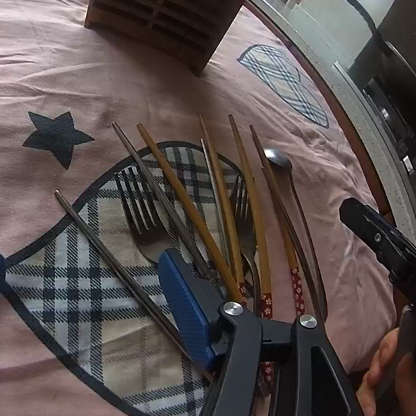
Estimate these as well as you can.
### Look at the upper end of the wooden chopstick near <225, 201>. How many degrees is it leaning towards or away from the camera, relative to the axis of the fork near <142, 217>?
14 degrees away.

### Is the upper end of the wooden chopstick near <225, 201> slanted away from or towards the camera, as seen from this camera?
Away.

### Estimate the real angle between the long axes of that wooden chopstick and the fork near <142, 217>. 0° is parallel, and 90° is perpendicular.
20 degrees.

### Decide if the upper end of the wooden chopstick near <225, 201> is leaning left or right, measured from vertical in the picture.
Left.

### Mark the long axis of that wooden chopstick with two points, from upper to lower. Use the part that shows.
<200, 115> and <240, 289>

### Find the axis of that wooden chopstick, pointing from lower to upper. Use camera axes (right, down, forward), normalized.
(-0.19, -0.90, 0.38)

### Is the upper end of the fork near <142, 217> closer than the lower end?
No.

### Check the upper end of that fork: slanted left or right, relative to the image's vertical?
Left.

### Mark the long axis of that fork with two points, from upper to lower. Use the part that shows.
<122, 170> and <162, 263>

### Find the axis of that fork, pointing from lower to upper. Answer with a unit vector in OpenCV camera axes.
(-0.45, -0.88, 0.17)

